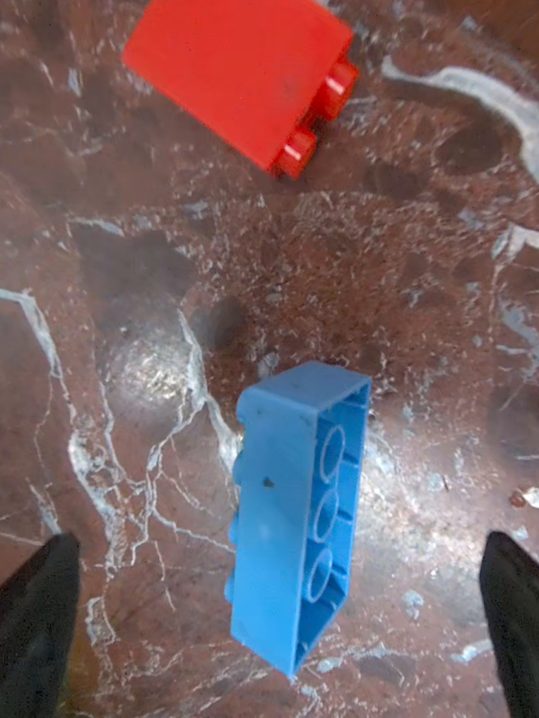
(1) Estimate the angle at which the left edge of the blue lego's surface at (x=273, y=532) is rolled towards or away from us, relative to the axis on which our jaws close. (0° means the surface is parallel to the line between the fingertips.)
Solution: Away by 26 degrees
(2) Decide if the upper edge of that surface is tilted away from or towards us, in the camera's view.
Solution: Towards
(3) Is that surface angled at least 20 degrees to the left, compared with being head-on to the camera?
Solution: Yes
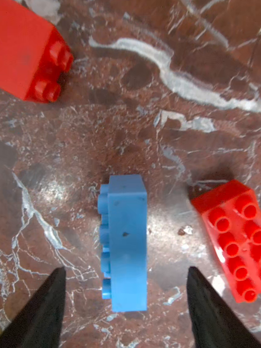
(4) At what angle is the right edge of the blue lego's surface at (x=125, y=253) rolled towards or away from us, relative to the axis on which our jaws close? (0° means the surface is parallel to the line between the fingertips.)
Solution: Away by 2 degrees
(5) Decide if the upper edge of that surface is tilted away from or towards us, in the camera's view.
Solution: Towards
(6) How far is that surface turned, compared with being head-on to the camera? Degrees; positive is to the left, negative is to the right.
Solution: -3
